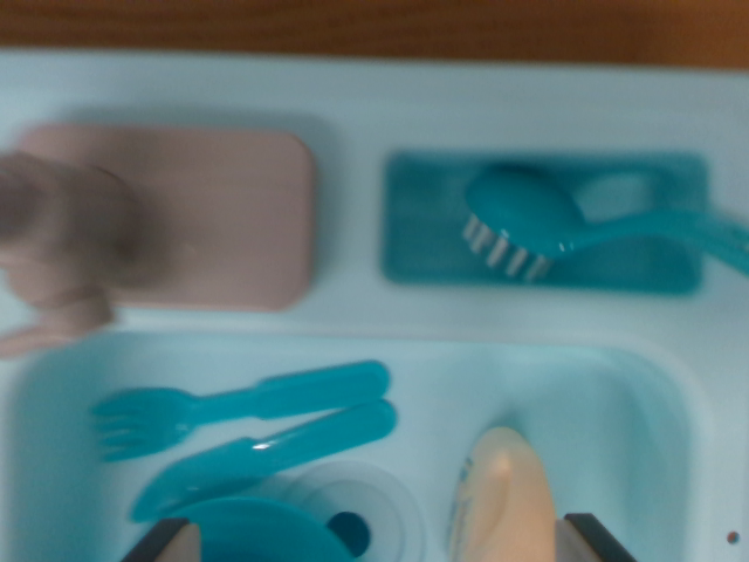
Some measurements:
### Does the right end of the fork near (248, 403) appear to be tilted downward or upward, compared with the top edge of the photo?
Up.

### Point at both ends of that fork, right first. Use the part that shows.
(388, 376) and (94, 432)

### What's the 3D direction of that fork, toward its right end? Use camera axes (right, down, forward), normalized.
x=0.98, y=-0.19, z=-0.03

